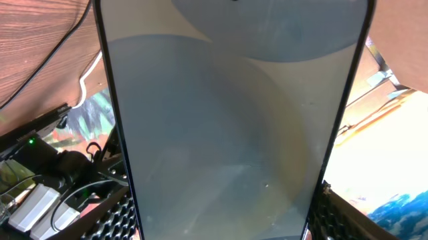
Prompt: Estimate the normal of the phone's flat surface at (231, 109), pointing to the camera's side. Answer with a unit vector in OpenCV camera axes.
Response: [0.00, 0.41, -0.91]

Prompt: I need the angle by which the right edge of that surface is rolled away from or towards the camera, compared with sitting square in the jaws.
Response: 0°

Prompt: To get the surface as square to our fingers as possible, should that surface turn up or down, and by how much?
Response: turn it 2° down

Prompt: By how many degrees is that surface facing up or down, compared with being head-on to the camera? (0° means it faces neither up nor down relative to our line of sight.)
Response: 22° down

